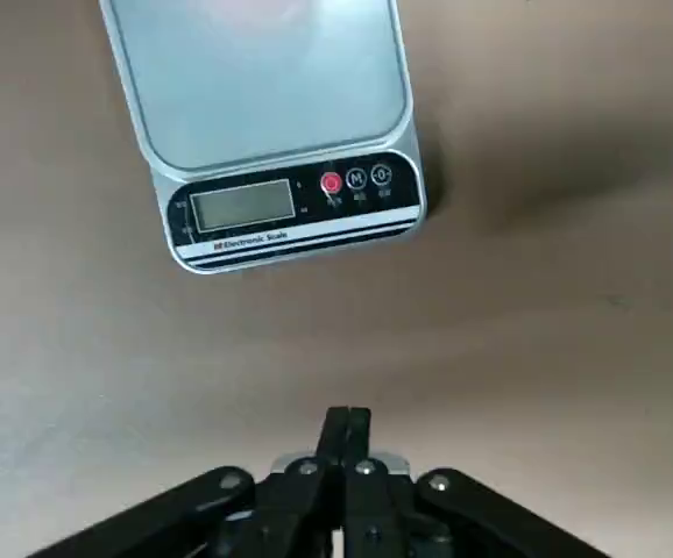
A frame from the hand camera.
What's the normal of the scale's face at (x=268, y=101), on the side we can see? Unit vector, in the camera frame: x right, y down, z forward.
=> [0.05, 0.12, -0.99]
